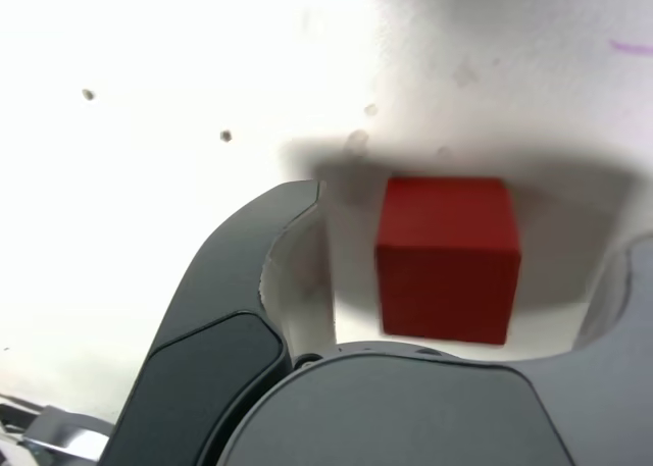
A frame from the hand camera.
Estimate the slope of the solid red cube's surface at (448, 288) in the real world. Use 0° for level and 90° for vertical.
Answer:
9 degrees
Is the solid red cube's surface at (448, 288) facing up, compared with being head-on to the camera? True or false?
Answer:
false
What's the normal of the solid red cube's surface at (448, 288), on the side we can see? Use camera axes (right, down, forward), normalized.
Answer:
[-0.16, 0.49, -0.86]
